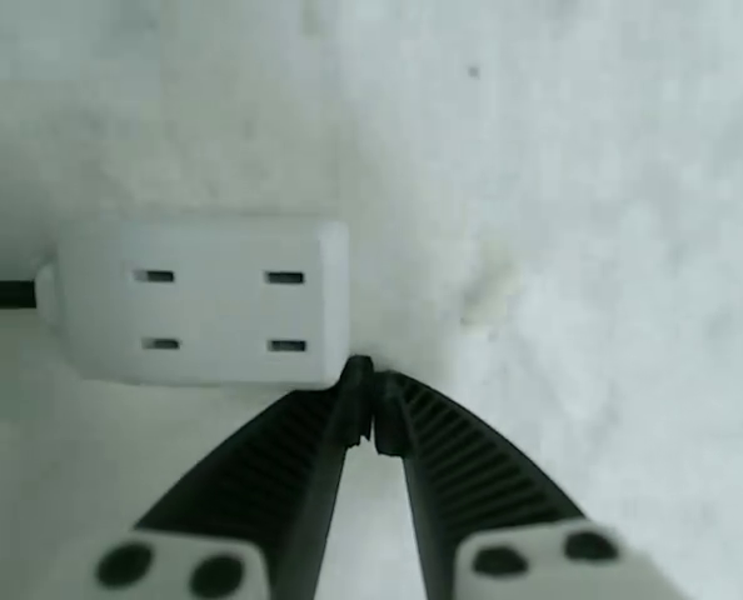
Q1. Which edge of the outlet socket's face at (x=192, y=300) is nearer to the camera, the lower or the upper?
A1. upper

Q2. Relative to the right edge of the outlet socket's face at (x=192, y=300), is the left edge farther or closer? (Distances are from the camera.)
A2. farther

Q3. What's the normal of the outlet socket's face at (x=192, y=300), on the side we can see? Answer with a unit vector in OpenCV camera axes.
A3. x=-0.11, y=0.25, z=-0.96

